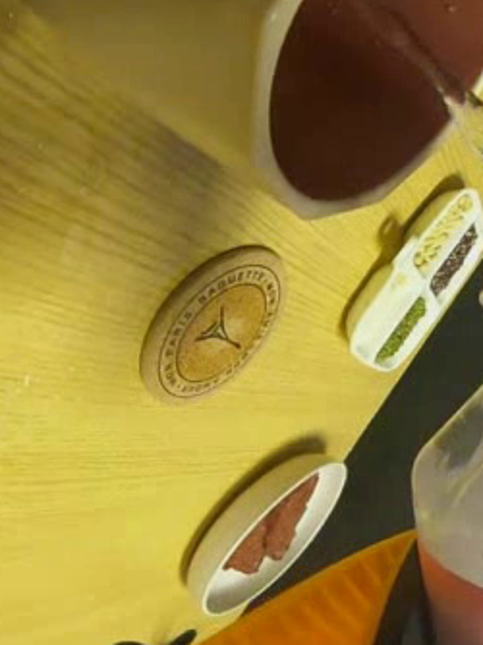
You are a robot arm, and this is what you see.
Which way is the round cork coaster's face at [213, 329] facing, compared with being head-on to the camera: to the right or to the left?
To the right.
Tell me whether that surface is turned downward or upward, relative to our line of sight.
Downward.
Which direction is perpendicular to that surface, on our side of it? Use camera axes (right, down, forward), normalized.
(0.71, 0.45, -0.54)
